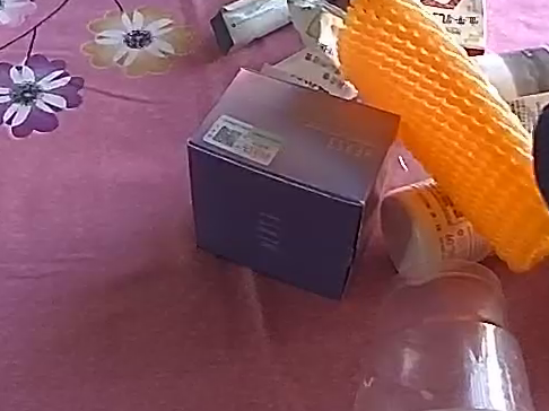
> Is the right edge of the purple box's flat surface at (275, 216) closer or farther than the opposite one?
closer
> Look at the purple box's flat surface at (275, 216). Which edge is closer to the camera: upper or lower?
upper
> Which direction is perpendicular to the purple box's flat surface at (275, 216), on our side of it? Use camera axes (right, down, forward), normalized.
(-0.41, 0.72, -0.56)
